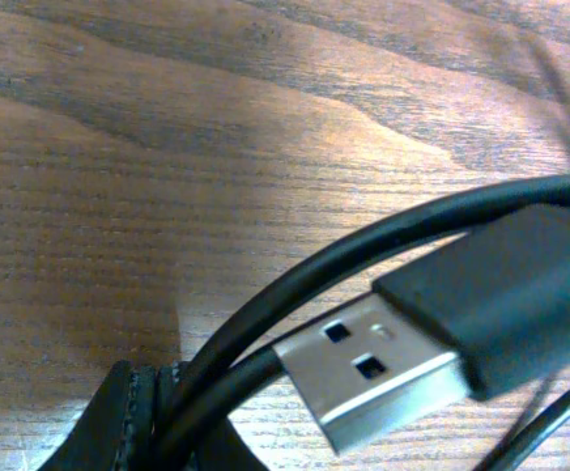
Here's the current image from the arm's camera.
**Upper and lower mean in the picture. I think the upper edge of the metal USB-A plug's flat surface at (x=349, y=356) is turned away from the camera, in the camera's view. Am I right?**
yep

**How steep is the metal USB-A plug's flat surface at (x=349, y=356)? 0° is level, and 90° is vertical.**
67 degrees

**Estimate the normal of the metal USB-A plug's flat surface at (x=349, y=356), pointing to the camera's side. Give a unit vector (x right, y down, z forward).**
x=-0.23, y=-0.72, z=-0.66

